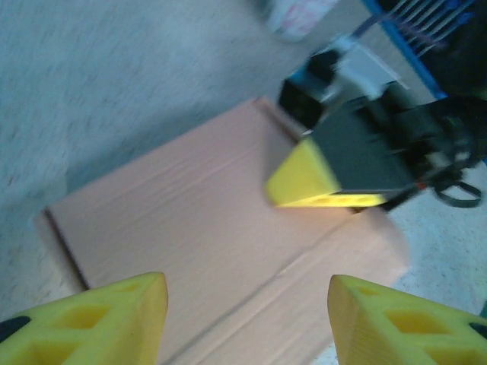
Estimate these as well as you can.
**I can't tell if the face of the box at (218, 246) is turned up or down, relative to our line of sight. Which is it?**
Up

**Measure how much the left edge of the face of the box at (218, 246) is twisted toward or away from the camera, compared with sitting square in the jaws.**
12 degrees toward the camera

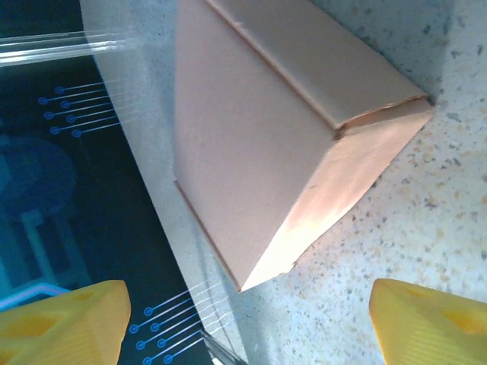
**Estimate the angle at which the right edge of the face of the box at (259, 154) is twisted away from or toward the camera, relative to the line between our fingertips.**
56 degrees toward the camera

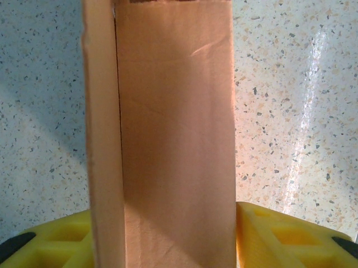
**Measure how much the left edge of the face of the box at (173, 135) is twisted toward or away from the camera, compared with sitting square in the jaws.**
1 degree toward the camera

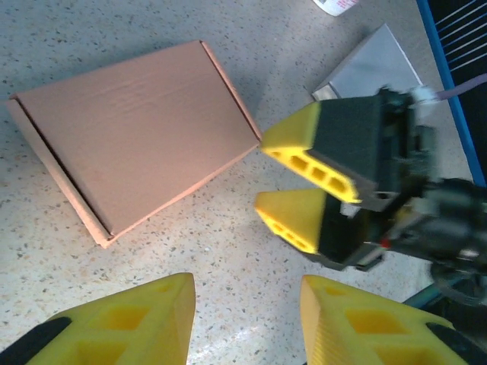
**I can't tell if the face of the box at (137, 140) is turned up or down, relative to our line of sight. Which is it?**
Up

